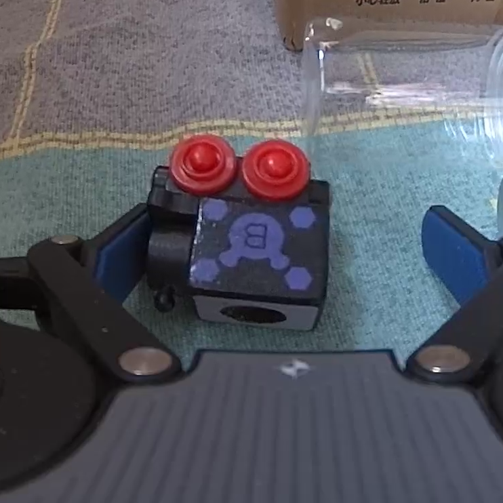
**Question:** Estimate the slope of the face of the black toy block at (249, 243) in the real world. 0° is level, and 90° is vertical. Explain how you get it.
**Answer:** Normal (right, down, forward): x=-0.01, y=-0.36, z=-0.93
Up: x=-0.02, y=-0.40, z=-0.92
Result: 3 degrees

